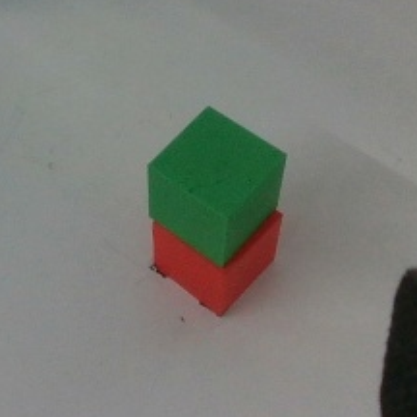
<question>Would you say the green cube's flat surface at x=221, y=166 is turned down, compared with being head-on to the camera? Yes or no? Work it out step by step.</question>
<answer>Normal (right, down, forward): [-0.02, -0.41, -0.91]
Result: no</answer>
